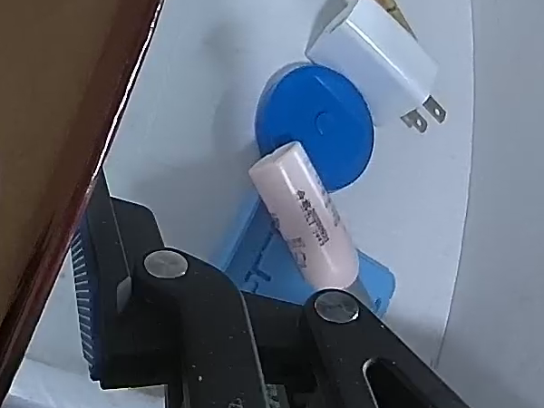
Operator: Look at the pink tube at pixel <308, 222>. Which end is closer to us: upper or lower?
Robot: The upper end.
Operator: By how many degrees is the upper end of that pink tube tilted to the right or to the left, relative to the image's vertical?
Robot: 27 degrees to the left.
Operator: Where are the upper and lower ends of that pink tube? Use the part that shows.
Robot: <271, 151> and <344, 293>
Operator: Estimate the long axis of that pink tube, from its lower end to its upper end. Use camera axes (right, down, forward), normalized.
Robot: (-0.48, -0.86, -0.20)
